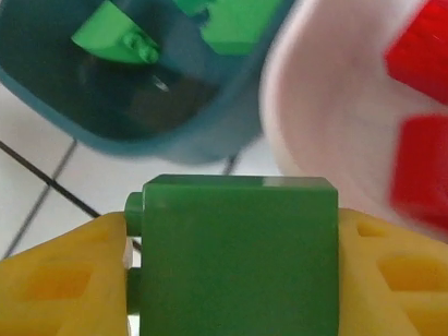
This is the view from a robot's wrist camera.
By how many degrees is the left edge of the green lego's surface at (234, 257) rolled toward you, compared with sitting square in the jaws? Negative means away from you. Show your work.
Normal (right, down, forward): x=-0.12, y=0.07, z=-0.99
Line between the fingertips: x=1.00, y=-0.02, z=-0.01
Result: -6

